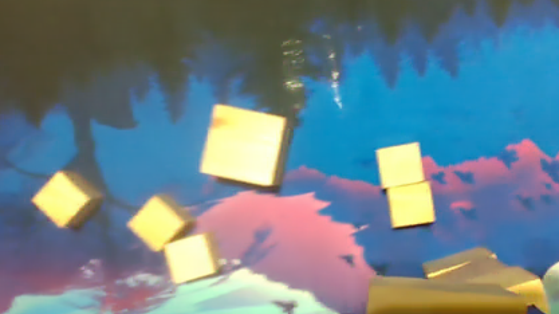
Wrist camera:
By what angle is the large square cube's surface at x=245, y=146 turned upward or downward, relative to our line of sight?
2° upward.
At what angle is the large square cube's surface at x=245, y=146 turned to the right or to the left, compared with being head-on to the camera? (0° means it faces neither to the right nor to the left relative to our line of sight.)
11° to the left.
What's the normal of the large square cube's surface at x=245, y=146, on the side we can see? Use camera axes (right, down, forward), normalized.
x=-0.13, y=-0.02, z=-0.99
